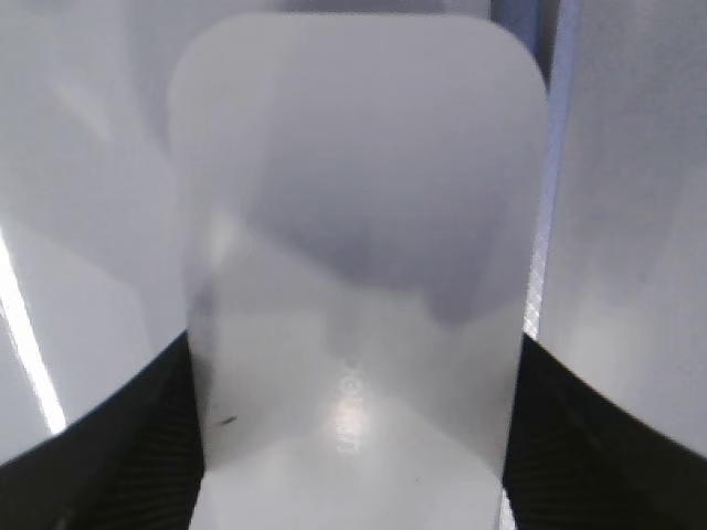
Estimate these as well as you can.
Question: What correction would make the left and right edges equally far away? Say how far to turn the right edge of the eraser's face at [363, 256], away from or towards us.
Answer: Turn it towards us by 1°

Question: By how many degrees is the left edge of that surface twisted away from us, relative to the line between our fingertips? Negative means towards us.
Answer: 1

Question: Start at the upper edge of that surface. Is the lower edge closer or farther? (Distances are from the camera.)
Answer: Farther

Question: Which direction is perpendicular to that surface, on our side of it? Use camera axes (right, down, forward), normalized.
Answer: x=0.00, y=0.34, z=-0.94

